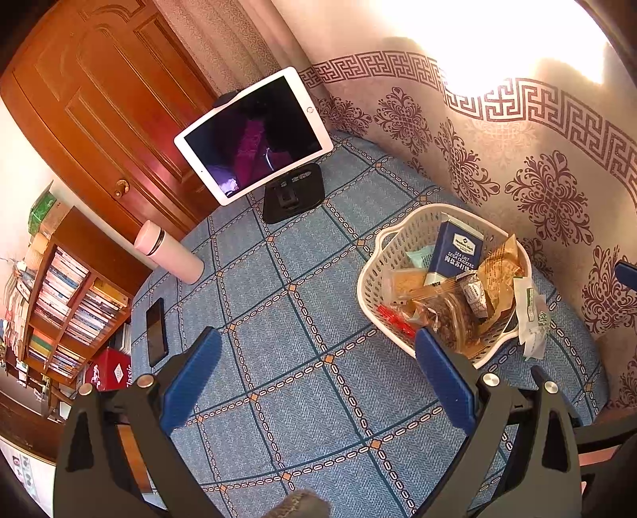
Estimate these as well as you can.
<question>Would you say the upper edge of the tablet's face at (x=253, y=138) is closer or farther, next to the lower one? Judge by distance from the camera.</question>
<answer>Closer.</answer>
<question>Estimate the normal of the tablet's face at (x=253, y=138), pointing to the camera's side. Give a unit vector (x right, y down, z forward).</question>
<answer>[0.13, 0.67, -0.73]</answer>
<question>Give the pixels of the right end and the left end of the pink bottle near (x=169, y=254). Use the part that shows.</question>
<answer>(x=200, y=277) and (x=139, y=230)</answer>
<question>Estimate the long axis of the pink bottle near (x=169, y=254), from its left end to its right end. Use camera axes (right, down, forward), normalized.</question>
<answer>[0.35, 0.51, 0.78]</answer>
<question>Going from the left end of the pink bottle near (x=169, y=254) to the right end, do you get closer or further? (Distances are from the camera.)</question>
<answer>Further.</answer>
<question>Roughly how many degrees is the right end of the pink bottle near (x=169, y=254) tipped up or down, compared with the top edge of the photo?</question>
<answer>37 deg down.</answer>
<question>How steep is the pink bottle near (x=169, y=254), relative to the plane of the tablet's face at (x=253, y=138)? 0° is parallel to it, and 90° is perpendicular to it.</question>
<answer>11 deg.</answer>
